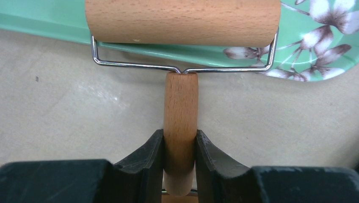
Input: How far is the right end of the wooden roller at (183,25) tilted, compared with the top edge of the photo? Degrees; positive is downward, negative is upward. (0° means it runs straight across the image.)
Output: -1
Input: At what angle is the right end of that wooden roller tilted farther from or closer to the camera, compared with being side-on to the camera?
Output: 2° closer
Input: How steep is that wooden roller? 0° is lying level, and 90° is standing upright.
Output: 1°
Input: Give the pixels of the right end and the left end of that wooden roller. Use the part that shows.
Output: (278,24) and (87,26)
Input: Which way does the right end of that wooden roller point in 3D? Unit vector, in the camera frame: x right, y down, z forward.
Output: (1.00, 0.00, -0.05)
